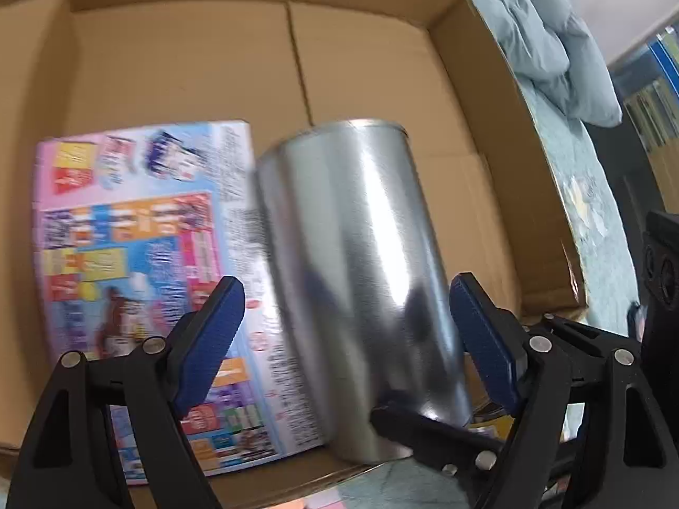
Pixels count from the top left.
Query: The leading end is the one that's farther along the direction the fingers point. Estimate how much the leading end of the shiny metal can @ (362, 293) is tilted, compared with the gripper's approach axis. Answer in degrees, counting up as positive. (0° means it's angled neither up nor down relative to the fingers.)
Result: 62
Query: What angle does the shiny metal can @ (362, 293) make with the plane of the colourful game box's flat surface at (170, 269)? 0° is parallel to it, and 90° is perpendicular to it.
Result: 1 degree
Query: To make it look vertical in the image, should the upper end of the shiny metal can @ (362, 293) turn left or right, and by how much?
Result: Turn it 13 degrees right
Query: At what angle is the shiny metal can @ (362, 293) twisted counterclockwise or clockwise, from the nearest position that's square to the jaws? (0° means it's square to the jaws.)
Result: 15 degrees counterclockwise
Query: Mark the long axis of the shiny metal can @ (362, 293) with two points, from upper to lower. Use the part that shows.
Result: (324, 123) and (401, 459)
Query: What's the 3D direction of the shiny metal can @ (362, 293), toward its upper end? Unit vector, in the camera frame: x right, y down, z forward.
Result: x=-0.22, y=-0.98, z=0.03
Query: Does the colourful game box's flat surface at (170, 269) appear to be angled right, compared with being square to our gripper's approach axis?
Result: Yes
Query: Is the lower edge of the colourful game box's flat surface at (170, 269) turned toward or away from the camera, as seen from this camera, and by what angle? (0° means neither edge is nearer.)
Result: 4 degrees toward
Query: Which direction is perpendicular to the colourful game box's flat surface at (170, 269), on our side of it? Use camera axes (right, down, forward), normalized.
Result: x=0.42, y=-0.13, z=-0.90
